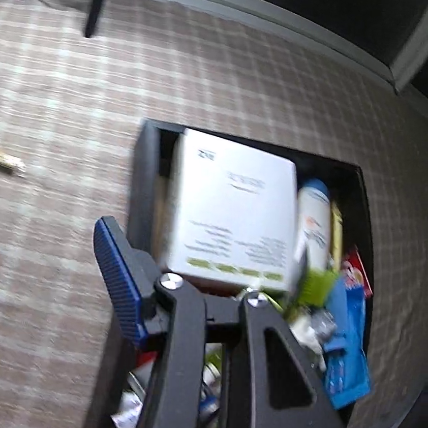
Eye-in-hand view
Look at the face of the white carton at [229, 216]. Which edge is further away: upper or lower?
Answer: Upper.
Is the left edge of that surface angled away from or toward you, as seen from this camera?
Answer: Toward.
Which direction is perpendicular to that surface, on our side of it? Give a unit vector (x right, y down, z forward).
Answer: [0.46, -0.29, -0.84]
